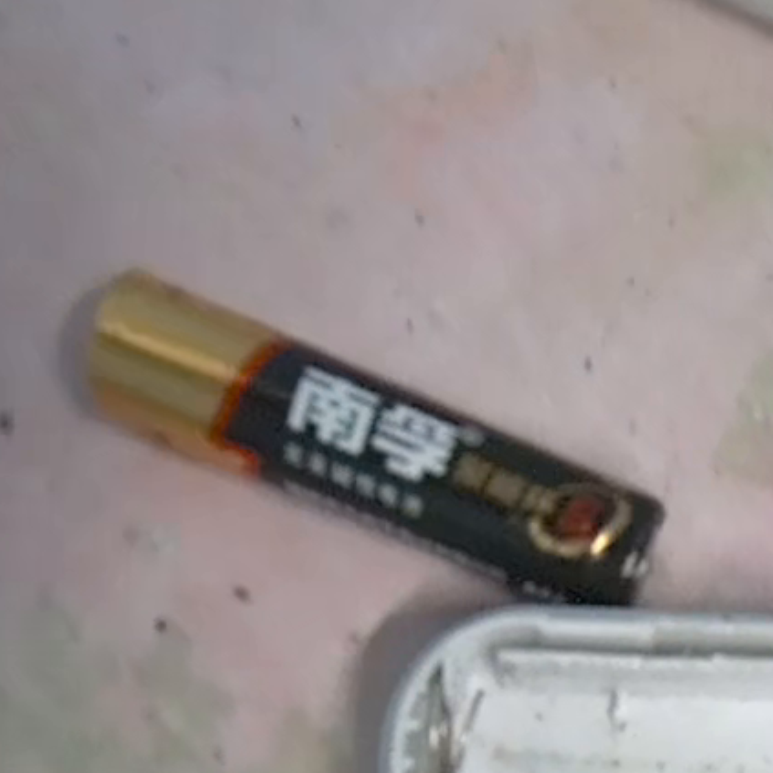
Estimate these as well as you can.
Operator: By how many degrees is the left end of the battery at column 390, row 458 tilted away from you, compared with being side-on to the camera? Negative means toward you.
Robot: 17
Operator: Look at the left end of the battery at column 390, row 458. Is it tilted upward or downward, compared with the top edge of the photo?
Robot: Up.
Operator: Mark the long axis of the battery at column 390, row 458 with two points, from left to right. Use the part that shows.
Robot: column 90, row 326 and column 646, row 570
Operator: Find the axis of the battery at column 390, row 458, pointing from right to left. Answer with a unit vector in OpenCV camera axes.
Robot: x=-0.90, y=-0.32, z=0.30
